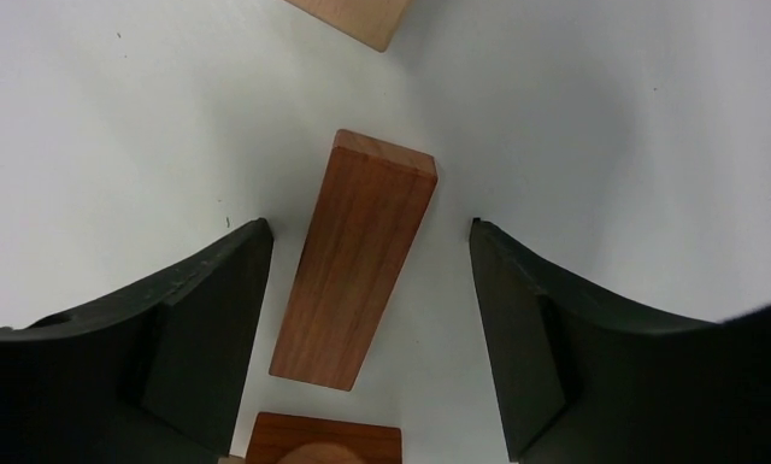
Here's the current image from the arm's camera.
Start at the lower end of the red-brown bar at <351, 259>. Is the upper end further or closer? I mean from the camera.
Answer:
closer
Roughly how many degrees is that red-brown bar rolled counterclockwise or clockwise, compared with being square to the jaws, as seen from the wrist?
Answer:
20° clockwise
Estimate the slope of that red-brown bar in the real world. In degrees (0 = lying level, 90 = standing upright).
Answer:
0°
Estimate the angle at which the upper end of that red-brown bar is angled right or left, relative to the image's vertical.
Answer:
19° right
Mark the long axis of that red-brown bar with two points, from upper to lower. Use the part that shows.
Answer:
<392, 142> and <306, 386>
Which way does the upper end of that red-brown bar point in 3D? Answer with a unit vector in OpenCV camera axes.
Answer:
[0.30, -0.80, -0.53]
